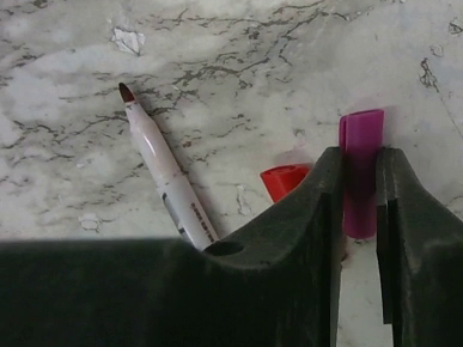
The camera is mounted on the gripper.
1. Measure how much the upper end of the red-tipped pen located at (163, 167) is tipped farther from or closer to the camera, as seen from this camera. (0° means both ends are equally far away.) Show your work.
Ends: upper (120, 83); lower (205, 248)
Axis, lower to upper (right, down, forward): x=-0.45, y=-0.89, z=-0.08
Result: Closer to the camera by 1 degree
